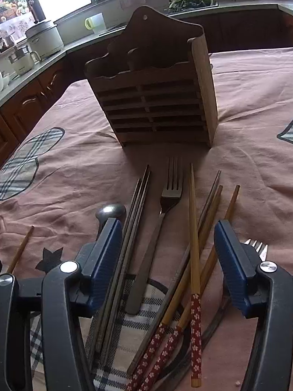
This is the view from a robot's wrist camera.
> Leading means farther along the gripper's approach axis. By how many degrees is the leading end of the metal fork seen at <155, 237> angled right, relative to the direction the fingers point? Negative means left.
19
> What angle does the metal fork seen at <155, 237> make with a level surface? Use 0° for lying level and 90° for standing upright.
0 degrees
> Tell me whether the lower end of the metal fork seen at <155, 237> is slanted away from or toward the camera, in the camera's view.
toward
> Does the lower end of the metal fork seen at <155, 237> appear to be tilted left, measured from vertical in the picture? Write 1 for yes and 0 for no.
1
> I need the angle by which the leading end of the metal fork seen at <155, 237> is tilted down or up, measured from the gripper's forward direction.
up by 34 degrees
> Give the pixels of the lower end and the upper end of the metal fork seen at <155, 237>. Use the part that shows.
<128, 313> and <182, 159>
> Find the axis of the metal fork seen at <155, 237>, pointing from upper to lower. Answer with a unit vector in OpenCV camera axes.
x=-0.33, y=0.79, z=-0.51
